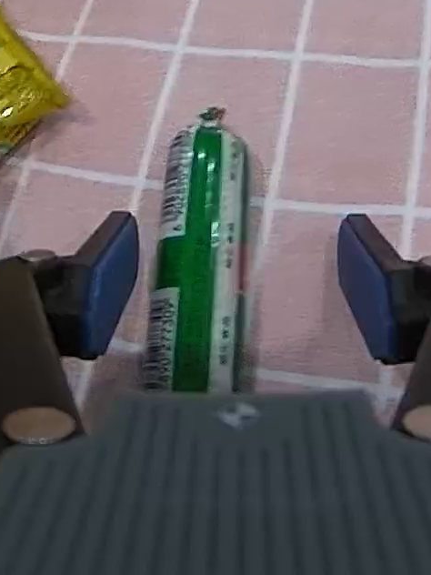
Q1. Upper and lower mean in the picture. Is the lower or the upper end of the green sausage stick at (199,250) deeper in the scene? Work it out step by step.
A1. Ends: upper (208,107); lower (191,392)
Axis, lower to upper (right, down, forward): [0.05, -0.97, 0.24]
Result: upper

